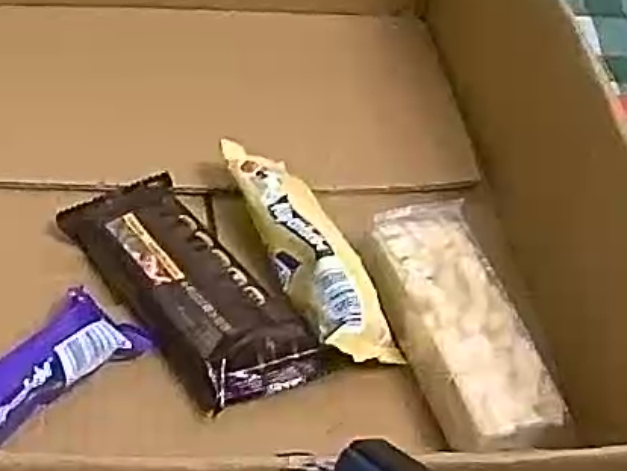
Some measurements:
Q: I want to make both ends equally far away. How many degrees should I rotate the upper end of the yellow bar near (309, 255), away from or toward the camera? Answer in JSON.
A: {"turn": "toward", "degrees": 30}
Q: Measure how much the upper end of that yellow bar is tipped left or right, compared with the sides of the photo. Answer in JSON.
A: {"direction": "left", "degrees": 32}
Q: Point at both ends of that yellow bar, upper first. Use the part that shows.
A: (231, 135) and (384, 375)
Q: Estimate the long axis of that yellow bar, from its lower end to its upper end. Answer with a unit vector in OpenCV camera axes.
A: (-0.48, -0.72, 0.50)
